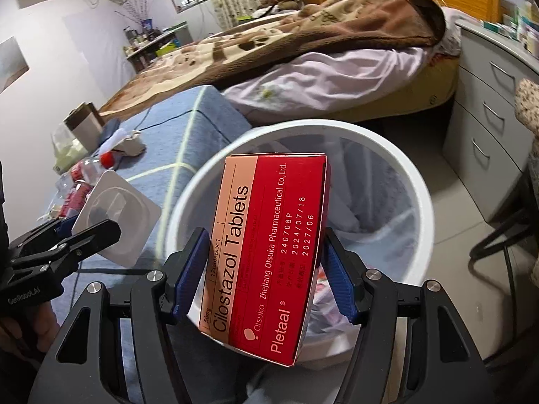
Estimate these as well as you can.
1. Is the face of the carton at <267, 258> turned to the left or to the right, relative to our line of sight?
to the left
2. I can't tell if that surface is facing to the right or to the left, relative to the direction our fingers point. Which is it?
to the left
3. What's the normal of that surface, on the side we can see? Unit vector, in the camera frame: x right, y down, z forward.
x=-0.37, y=-0.21, z=-0.90
